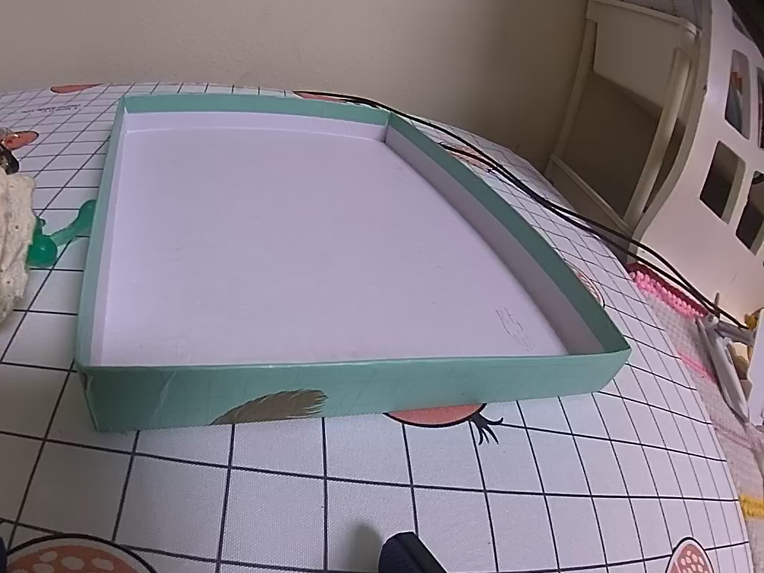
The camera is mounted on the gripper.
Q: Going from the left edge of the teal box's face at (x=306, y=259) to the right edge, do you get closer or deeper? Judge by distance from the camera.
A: deeper
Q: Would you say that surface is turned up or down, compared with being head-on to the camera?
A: up
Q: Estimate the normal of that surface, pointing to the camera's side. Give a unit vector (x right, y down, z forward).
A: [0.30, -0.78, -0.55]
